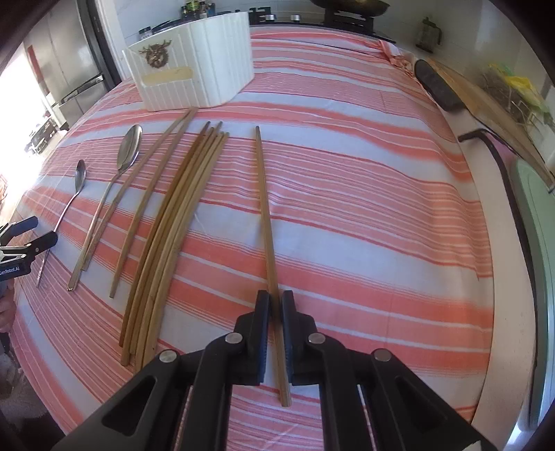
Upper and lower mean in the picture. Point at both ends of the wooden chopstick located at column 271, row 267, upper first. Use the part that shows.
column 257, row 126 and column 286, row 406
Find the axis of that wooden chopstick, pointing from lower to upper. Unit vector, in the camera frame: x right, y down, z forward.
x=-0.11, y=-0.86, z=0.49
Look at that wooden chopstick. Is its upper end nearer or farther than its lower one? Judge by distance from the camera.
farther
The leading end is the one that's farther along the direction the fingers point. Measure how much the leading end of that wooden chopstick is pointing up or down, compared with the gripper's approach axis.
up by 49°
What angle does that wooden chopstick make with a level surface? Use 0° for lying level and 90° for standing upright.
0°
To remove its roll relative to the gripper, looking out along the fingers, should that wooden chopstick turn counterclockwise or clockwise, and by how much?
turn it clockwise by 8°
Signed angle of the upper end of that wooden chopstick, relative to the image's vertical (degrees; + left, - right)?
6
